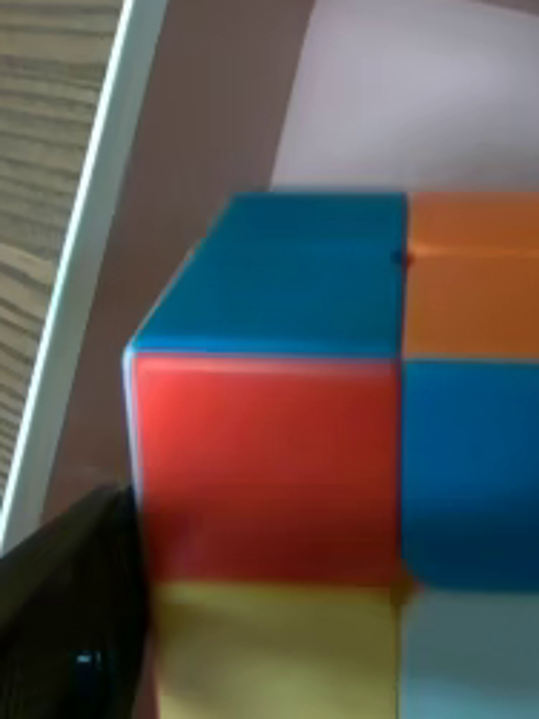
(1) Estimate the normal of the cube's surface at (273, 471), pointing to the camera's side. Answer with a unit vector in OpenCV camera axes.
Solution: (-0.13, 0.46, -0.88)
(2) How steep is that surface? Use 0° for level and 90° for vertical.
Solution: 22 degrees.
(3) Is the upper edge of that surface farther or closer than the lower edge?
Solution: Closer.
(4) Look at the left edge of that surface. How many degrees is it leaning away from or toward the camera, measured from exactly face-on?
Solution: 8 degrees away from the camera.
